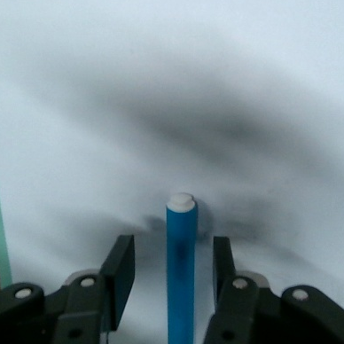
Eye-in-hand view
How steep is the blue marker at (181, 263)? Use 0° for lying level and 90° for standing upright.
1°
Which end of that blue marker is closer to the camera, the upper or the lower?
upper
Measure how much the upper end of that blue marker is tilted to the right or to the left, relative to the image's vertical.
0°
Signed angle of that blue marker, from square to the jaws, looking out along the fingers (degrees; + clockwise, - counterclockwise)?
1
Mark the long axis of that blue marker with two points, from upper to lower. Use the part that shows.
(181, 193) and (180, 343)
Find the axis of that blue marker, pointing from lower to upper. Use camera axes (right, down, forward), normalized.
[-0.01, -0.95, -0.30]
